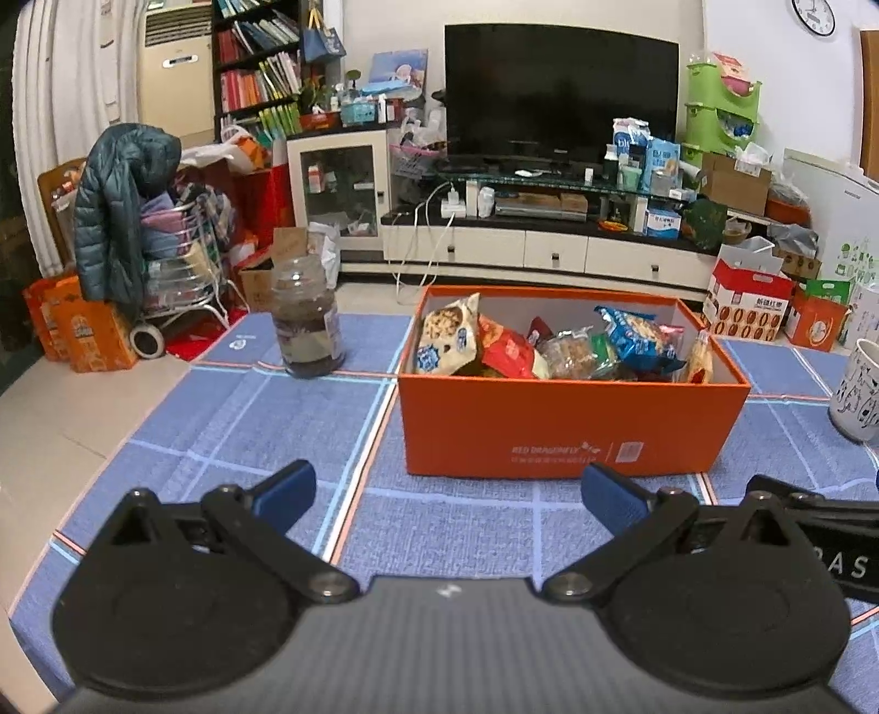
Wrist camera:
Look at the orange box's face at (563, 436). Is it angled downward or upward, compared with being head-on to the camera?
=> Down
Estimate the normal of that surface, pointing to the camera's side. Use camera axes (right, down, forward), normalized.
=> x=-0.11, y=0.54, z=-0.84
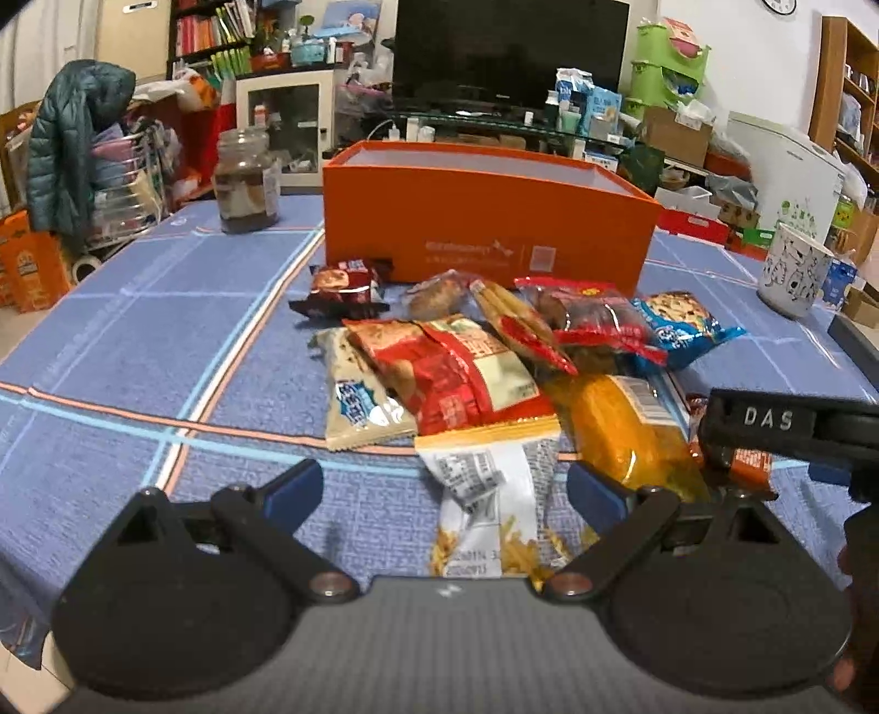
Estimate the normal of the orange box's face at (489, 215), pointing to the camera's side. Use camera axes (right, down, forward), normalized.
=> x=0.01, y=0.60, z=-0.80
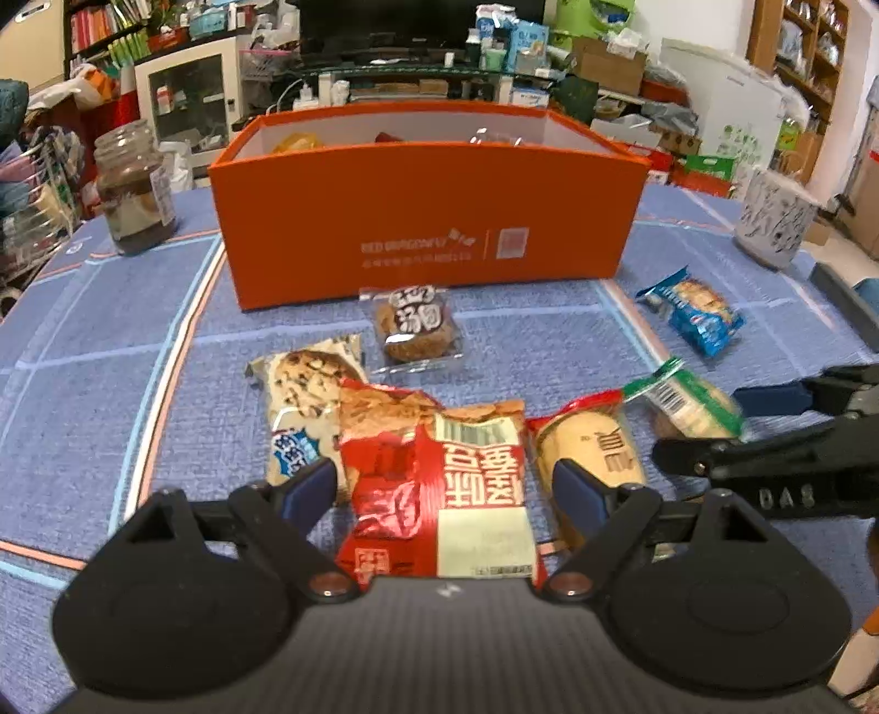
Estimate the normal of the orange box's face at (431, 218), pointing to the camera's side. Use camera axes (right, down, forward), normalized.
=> x=0.21, y=0.69, z=-0.69
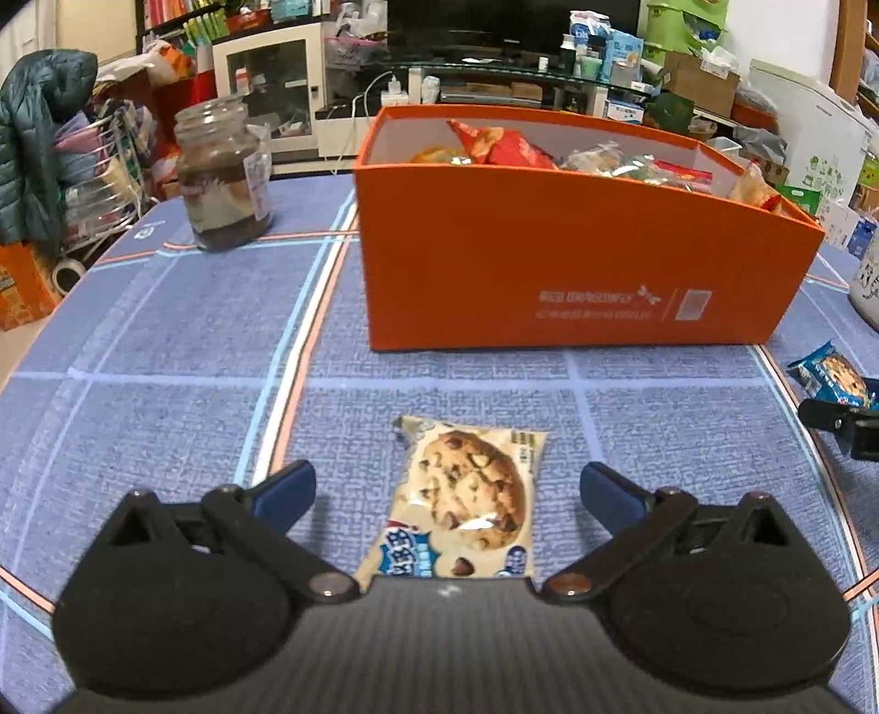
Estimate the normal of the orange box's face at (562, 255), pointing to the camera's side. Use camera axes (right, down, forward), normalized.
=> x=0.04, y=0.71, z=-0.71
